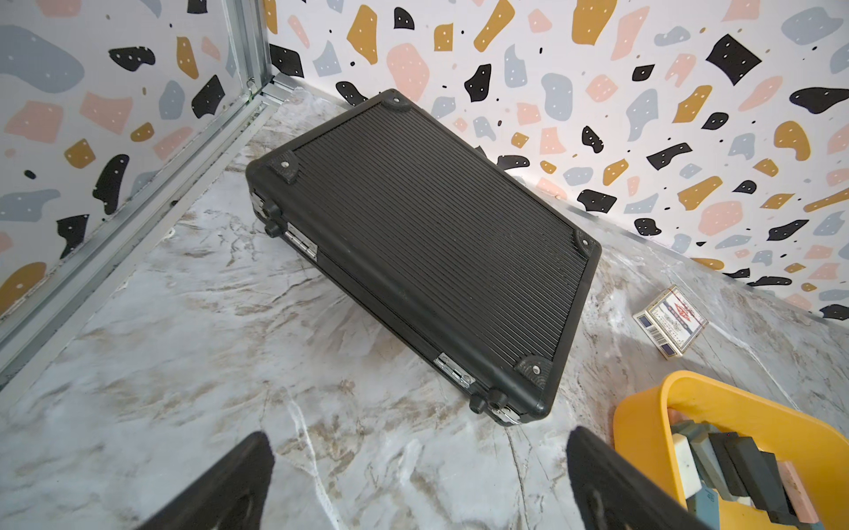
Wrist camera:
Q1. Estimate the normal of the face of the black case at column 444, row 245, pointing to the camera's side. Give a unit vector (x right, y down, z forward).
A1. [0.28, -0.52, -0.81]

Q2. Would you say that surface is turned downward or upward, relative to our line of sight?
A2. up

